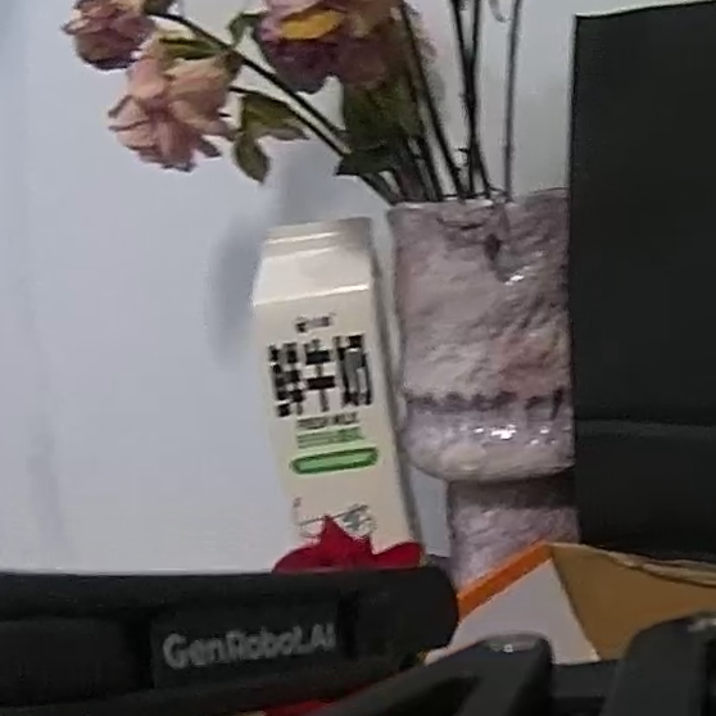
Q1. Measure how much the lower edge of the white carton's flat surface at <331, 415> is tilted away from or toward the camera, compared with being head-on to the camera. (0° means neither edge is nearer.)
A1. 11 degrees away from the camera

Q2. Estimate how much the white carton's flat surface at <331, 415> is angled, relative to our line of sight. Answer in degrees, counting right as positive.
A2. -9

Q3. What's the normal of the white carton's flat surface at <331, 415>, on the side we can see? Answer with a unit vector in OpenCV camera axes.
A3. (-0.13, 0.13, -0.98)

